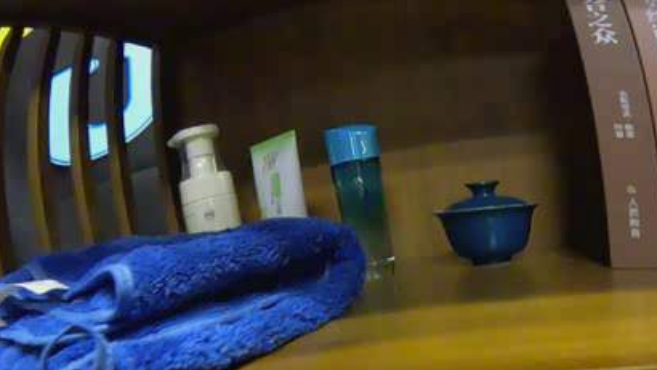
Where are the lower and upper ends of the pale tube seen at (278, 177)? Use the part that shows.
(285, 220) and (271, 134)
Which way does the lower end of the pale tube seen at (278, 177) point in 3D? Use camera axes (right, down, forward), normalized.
(0.17, 0.96, -0.23)
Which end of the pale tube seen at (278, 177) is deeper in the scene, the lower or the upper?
upper
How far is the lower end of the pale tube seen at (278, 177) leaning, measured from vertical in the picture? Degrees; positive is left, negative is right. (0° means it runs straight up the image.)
-9
